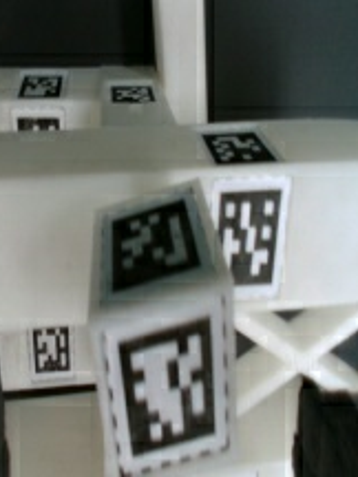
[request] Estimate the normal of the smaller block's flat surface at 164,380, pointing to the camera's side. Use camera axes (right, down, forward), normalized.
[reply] x=0.19, y=0.46, z=-0.87
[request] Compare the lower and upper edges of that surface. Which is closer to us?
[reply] upper
